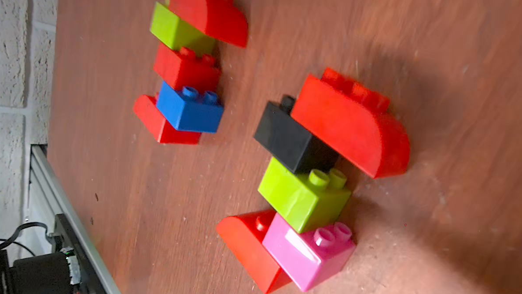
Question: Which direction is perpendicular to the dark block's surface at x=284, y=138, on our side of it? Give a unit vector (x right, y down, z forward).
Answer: x=-0.75, y=-0.09, z=-0.66

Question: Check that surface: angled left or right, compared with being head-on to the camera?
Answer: left

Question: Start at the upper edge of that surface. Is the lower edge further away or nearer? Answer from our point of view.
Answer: nearer

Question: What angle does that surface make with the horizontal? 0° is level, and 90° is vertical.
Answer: 5°

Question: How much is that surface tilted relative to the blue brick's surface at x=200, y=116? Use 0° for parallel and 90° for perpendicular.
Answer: 84°

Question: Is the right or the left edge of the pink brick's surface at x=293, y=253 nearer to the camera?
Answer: the right edge

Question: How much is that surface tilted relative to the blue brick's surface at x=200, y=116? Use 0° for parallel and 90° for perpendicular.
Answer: 78°

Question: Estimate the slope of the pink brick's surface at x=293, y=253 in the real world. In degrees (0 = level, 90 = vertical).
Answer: 3°

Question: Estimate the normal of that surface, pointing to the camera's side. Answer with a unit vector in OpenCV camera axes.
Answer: x=-0.68, y=-0.06, z=-0.73

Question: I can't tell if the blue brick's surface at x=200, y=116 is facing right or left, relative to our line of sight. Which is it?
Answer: right

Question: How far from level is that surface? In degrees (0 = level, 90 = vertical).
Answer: 79°

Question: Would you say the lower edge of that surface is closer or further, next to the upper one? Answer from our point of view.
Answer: further

